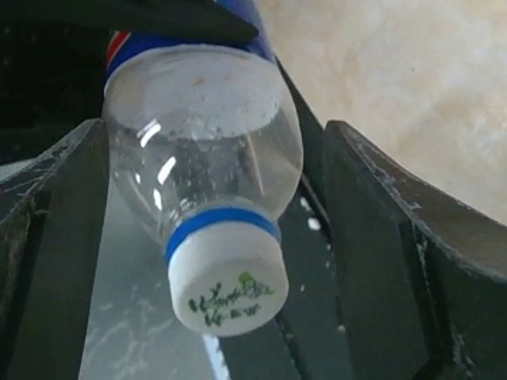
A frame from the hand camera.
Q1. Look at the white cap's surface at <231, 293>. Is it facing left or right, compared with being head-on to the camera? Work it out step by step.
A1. Normal (right, down, forward): x=0.23, y=0.55, z=-0.80
Result: right

